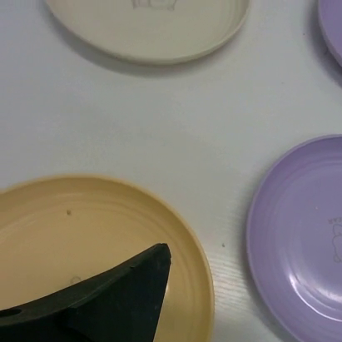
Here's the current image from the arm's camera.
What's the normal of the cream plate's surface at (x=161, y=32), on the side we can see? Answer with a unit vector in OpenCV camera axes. [-0.08, -0.40, -0.91]
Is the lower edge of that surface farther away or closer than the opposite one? Closer
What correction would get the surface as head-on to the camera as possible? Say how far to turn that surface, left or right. Turn it 5° right
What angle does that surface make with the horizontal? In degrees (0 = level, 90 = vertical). 1°
